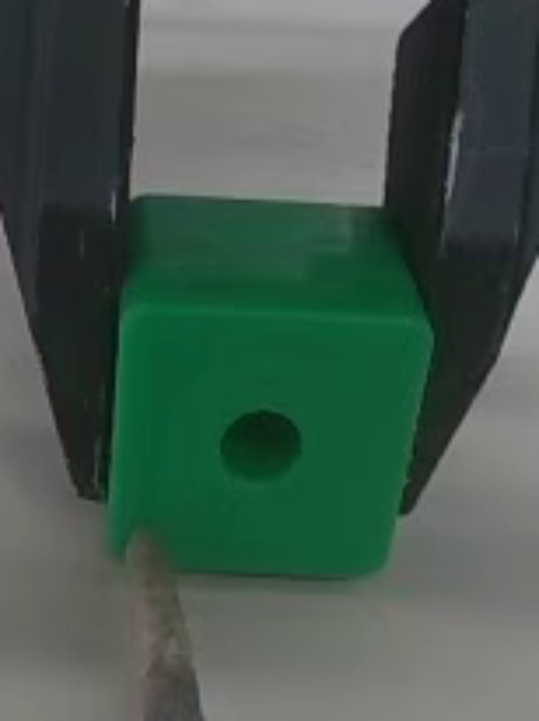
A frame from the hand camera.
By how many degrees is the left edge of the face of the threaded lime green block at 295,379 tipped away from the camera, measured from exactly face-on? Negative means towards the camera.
-3
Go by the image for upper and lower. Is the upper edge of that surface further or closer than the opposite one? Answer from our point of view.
Closer
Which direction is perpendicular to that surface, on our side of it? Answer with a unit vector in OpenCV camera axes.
(0.04, 0.43, -0.90)
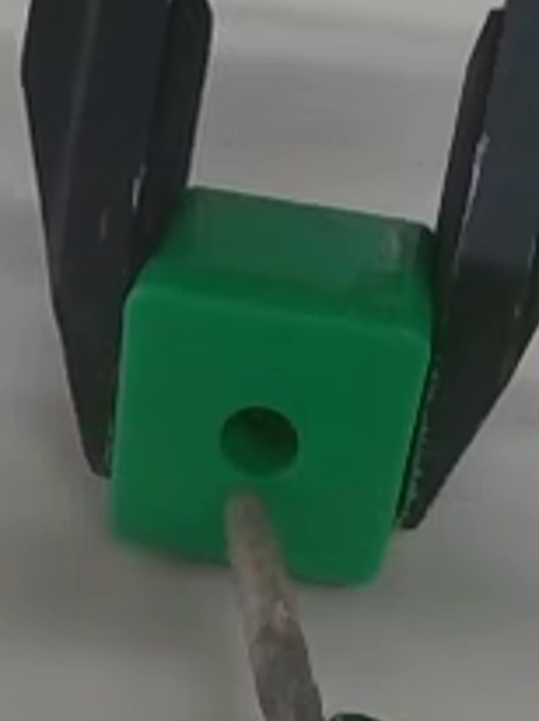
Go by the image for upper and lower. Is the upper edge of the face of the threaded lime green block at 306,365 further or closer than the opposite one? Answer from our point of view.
Closer
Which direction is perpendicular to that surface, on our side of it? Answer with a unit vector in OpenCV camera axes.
(-0.13, 0.40, -0.91)
